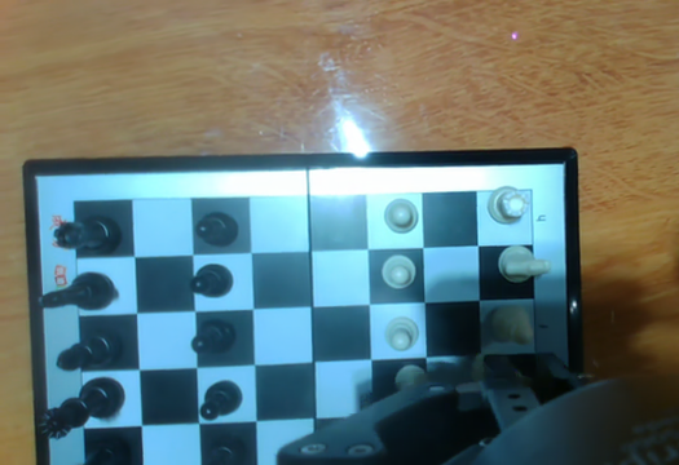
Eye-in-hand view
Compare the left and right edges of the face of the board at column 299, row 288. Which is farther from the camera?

The left edge

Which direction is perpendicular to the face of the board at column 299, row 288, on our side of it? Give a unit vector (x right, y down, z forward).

(-0.09, 0.02, -1.00)

